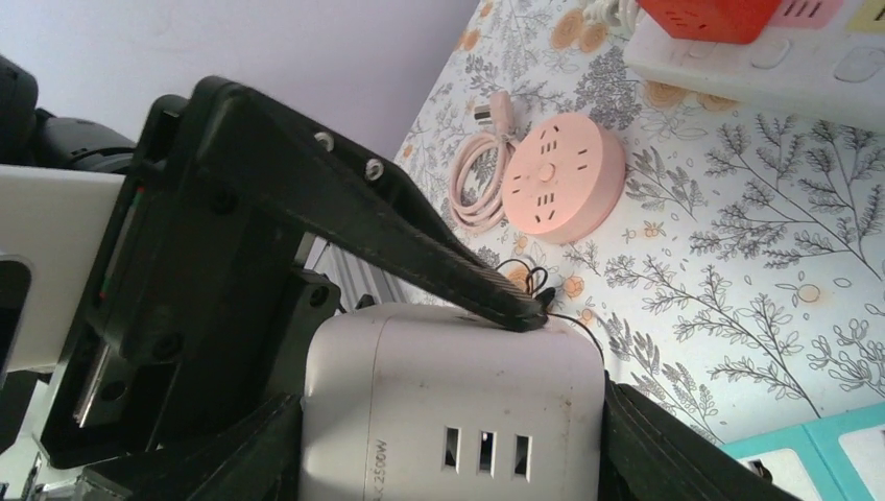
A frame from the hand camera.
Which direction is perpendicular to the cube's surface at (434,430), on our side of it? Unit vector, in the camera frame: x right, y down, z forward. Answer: (-0.12, -0.14, -0.98)
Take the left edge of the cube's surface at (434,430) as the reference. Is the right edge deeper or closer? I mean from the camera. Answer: closer
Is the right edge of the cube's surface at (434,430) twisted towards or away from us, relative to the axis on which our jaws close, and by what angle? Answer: towards us by 4 degrees
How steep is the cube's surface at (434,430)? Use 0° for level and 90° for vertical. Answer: 48 degrees
